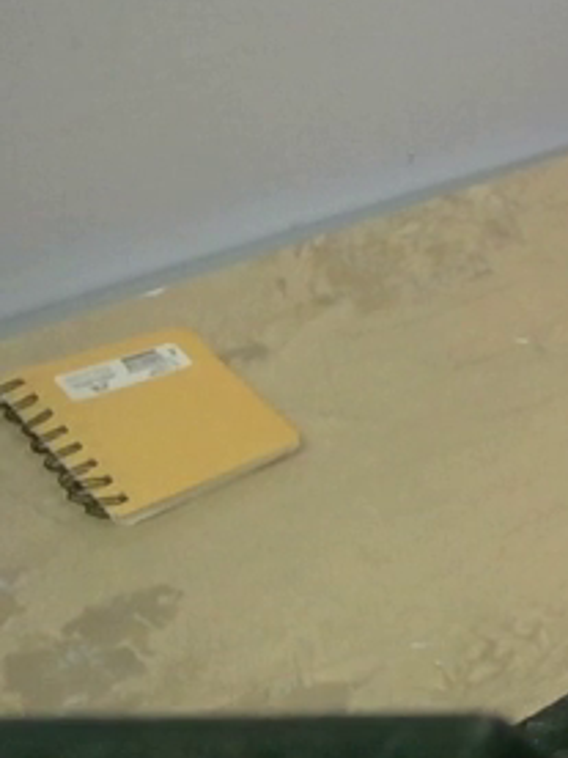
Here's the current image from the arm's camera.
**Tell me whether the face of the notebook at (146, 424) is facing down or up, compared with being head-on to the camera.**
Up

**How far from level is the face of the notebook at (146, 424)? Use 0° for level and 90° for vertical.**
2 deg

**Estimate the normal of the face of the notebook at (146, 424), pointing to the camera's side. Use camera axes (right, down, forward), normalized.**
[-0.03, -0.75, -0.66]

